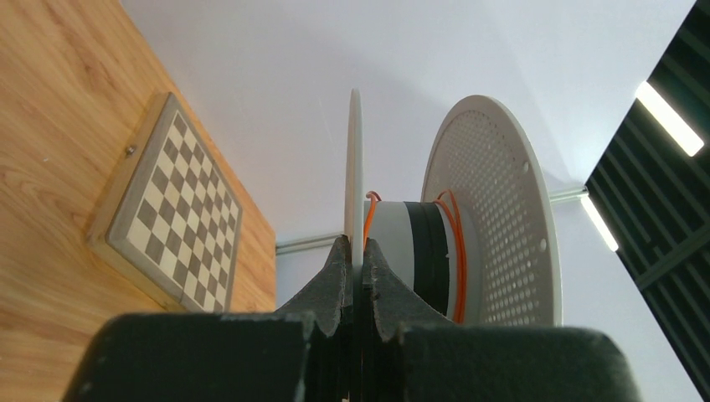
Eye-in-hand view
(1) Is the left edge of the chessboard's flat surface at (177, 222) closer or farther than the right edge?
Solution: closer
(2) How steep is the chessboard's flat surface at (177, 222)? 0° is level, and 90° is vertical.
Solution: 0°
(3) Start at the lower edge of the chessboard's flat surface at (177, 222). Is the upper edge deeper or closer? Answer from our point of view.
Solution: deeper
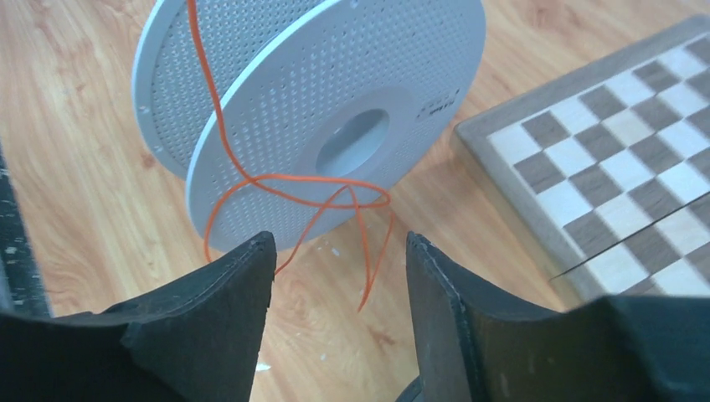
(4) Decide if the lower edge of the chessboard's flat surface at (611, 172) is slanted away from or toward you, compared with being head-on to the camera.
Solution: toward me
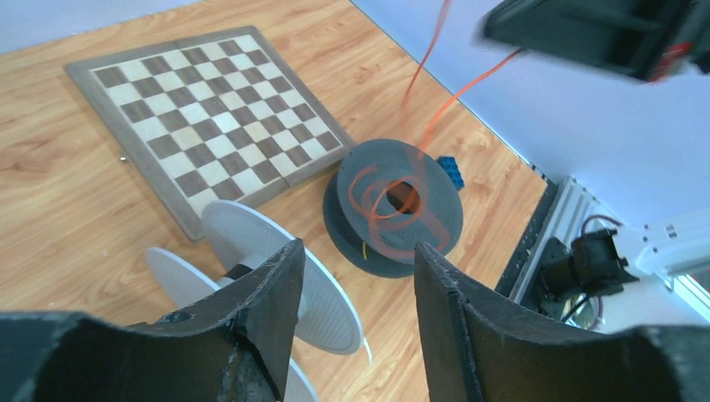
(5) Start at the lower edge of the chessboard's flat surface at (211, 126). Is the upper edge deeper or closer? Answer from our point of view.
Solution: deeper
